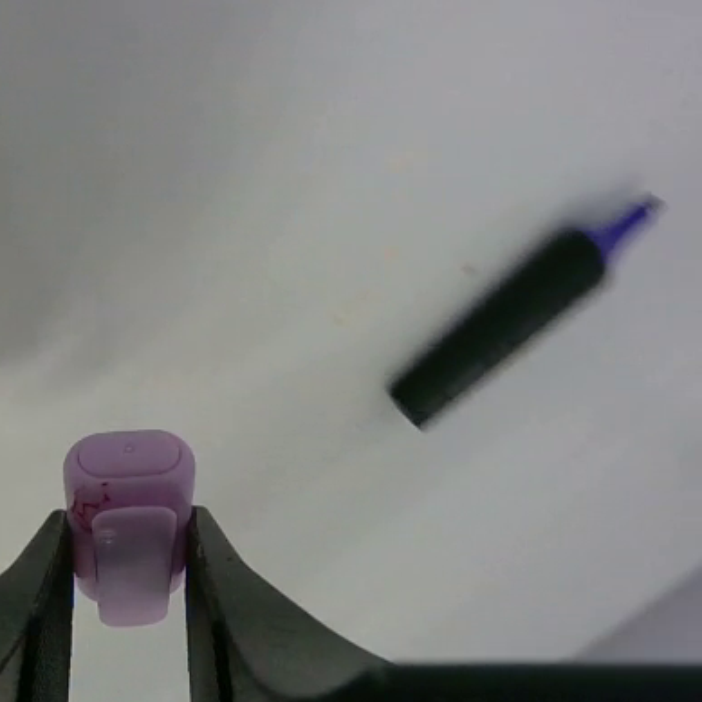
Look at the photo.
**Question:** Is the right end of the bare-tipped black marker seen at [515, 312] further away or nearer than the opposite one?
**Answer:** further away

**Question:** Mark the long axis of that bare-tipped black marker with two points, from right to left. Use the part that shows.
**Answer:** [652, 195] and [402, 411]

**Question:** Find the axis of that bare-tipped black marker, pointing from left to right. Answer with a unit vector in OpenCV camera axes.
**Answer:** x=0.73, y=-0.68, z=0.08

